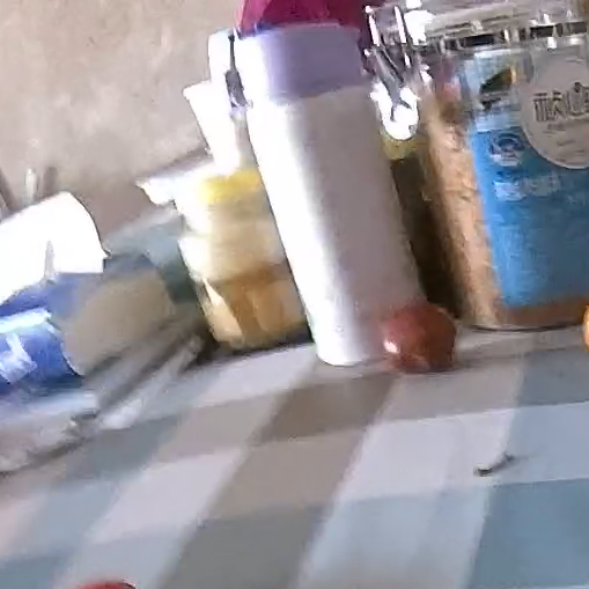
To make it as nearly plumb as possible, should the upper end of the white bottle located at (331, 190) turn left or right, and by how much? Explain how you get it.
Ends: upper (292, 24); lower (372, 359)
Axis, lower to upper (right, down, forward): [-0.27, -0.94, -0.21]
Up: [-0.31, -0.92, -0.25]
Result: turn it 3° left
